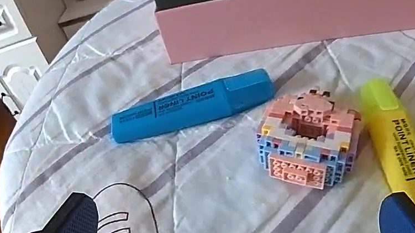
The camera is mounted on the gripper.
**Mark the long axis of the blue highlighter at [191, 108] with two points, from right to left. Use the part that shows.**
[272, 84] and [110, 132]

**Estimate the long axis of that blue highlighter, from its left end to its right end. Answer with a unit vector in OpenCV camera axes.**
[0.96, -0.28, -0.03]

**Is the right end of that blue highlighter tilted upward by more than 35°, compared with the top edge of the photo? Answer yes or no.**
no

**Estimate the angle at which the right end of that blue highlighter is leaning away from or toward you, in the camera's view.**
4° toward me

